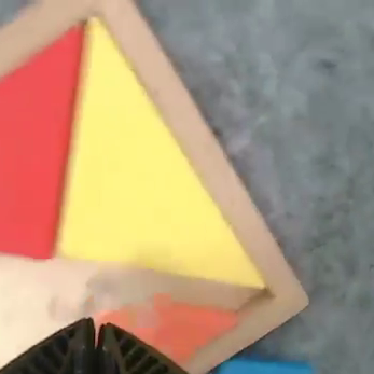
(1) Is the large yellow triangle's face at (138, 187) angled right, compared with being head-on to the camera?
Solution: Yes.
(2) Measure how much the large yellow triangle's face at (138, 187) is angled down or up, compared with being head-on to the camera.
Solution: 8° down.
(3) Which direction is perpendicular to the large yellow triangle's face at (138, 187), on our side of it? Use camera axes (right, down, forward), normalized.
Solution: [0.27, 0.14, -0.95]
